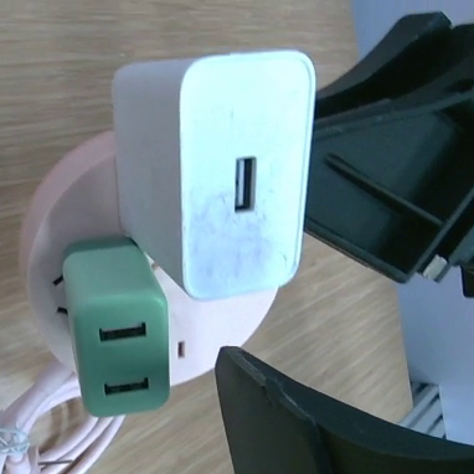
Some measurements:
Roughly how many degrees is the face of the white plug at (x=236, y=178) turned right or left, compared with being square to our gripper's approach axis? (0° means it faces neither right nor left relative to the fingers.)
Right by 8°.
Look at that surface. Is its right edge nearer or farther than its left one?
Farther.
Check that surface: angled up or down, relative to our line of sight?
Down.
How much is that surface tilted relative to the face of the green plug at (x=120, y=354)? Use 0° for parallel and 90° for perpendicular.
3°.
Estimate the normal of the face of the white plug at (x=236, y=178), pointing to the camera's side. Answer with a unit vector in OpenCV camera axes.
x=0.36, y=0.31, z=-0.88
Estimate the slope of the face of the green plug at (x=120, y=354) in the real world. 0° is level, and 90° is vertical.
36°.
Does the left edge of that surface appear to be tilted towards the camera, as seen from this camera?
Yes.
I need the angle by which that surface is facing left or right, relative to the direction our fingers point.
Right by 8°.
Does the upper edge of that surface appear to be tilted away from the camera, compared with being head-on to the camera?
No.
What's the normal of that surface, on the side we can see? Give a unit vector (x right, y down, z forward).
x=0.36, y=0.27, z=-0.89
